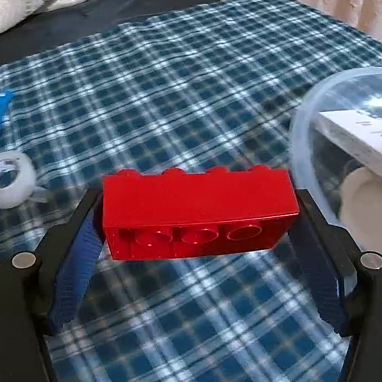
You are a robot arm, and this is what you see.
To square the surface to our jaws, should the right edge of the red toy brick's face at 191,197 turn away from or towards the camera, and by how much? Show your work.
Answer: Normal (right, down, forward): x=0.08, y=-0.51, z=-0.86
Line between the fingertips: x=1.00, y=0.00, z=0.00
Result: Turn it towards the camera by 4°.
